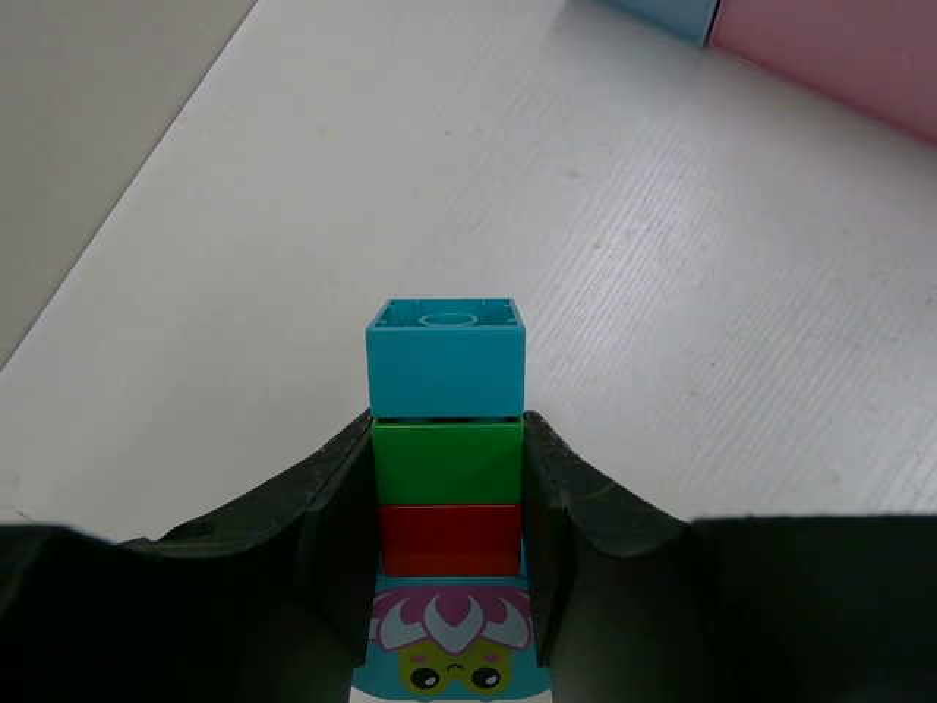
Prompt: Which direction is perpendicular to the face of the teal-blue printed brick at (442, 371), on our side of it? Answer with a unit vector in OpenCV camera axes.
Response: (0.00, 0.23, -0.97)

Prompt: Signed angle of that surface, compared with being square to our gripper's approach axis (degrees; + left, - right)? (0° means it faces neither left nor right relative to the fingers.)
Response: 0

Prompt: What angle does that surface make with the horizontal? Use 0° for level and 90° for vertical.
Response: 24 deg

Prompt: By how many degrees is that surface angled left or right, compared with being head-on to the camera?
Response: 3 deg left

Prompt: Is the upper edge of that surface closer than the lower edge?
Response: yes

